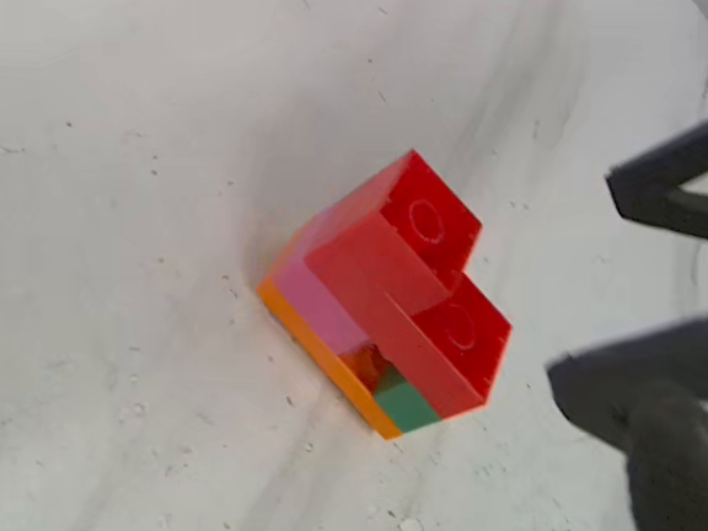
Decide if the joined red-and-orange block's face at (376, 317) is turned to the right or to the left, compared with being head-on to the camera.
Left
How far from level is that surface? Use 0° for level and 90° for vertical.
88°
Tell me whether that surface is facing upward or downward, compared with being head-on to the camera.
Down
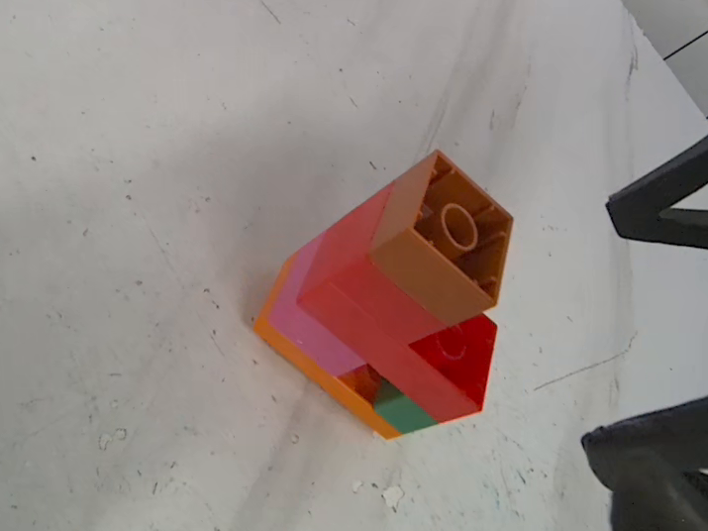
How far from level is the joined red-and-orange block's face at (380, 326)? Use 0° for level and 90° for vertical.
86°
